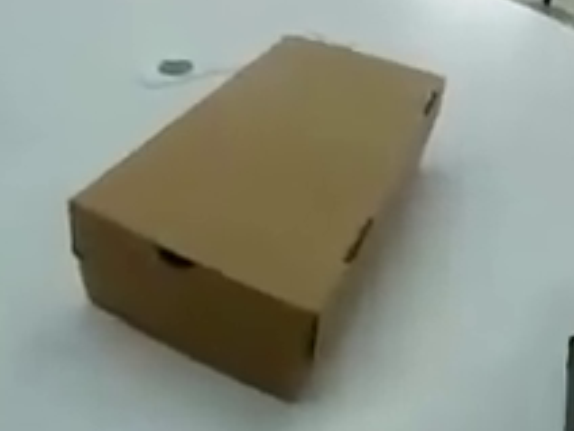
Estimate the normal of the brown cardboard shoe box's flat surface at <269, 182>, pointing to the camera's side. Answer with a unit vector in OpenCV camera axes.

(0.09, -0.75, -0.65)

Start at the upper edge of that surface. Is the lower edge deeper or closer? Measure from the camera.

Closer.

